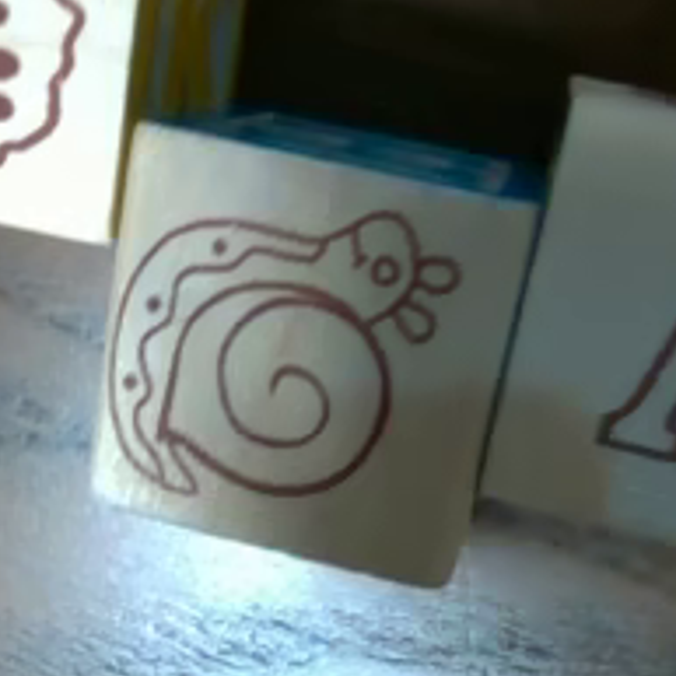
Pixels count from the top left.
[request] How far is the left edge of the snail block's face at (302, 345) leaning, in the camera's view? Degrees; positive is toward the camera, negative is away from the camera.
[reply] -14
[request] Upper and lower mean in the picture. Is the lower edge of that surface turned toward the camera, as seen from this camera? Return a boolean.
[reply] False
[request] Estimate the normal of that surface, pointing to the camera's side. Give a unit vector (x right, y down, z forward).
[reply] [-0.20, 0.19, -0.96]
